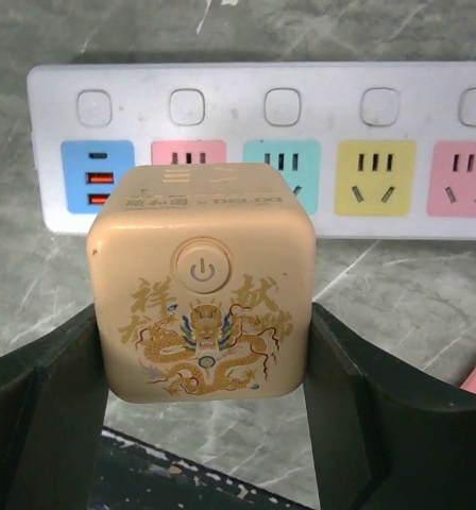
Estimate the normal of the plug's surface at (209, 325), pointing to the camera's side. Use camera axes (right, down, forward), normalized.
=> [0.08, 0.38, -0.92]
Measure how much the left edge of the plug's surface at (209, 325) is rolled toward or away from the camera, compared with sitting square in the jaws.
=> Toward the camera by 4 degrees
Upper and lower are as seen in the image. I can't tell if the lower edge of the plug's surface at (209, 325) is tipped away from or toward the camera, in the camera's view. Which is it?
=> Away from the camera
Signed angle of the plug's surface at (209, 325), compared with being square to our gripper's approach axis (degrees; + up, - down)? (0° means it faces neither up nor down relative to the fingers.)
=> 28
